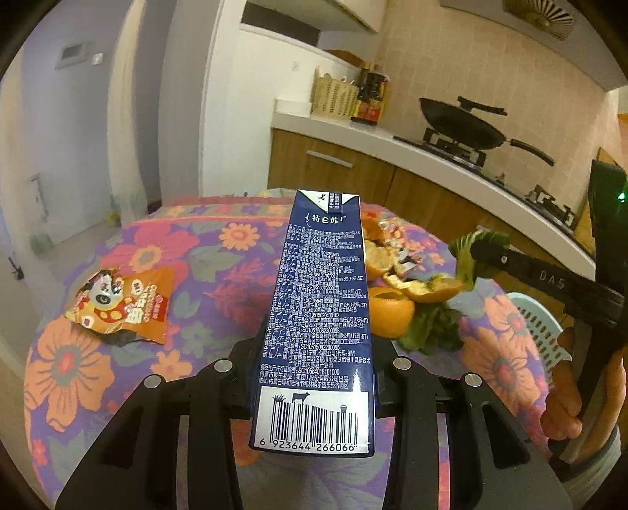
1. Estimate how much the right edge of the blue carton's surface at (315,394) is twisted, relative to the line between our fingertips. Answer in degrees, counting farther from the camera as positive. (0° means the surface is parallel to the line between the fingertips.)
-2
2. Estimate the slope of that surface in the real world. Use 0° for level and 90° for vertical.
12 degrees.
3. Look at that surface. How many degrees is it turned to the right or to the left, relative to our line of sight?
1 degree left.
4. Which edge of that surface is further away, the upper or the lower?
Upper.
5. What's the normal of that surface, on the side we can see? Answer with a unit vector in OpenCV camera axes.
x=-0.02, y=-0.72, z=-0.69
